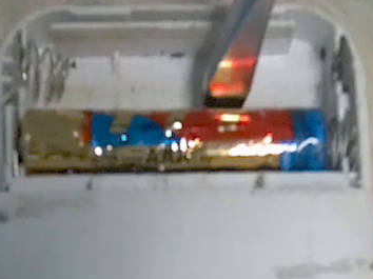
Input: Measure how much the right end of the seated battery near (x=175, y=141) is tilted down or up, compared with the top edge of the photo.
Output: 2 deg up
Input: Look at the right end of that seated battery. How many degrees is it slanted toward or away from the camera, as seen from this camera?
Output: 1 deg away
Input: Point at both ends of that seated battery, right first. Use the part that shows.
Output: (x=331, y=137) and (x=19, y=146)
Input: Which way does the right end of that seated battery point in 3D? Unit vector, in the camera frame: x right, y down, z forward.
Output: [1.00, -0.03, 0.03]
